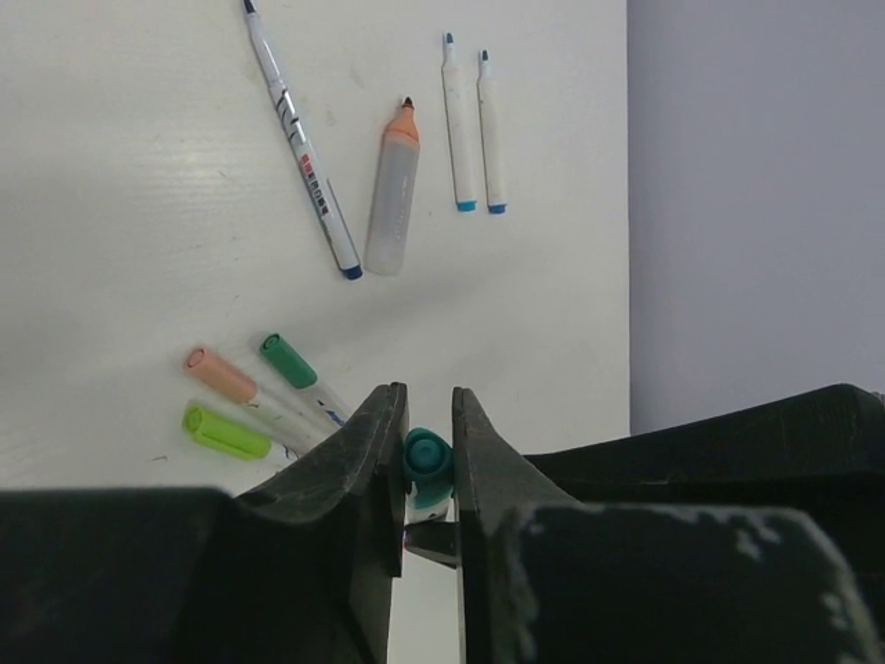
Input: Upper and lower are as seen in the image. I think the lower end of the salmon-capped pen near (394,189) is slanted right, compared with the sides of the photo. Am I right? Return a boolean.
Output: false
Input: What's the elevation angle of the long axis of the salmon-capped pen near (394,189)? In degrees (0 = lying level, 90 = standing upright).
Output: 2 degrees
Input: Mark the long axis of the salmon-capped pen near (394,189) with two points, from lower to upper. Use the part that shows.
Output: (381,274) and (409,97)
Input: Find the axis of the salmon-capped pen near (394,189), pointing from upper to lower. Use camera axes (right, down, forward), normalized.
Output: x=-0.15, y=0.99, z=-0.01
